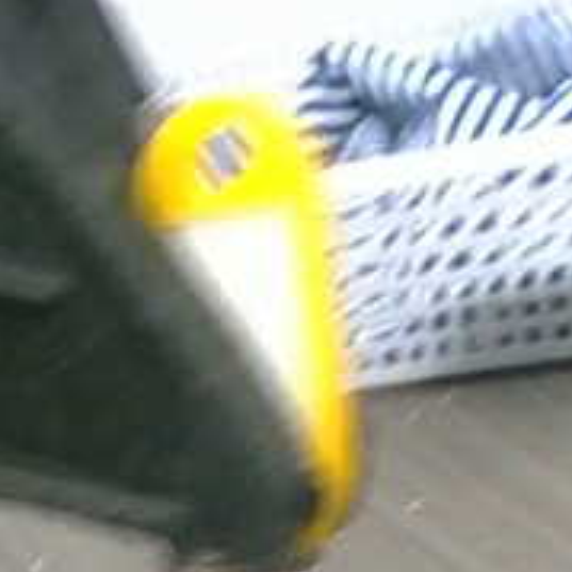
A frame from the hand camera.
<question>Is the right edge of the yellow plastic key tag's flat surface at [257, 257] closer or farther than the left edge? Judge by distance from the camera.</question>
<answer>Closer.</answer>
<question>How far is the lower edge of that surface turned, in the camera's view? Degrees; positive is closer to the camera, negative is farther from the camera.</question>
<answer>-3</answer>
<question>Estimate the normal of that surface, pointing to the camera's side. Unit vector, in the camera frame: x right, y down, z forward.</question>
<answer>(-0.45, 0.05, -0.89)</answer>
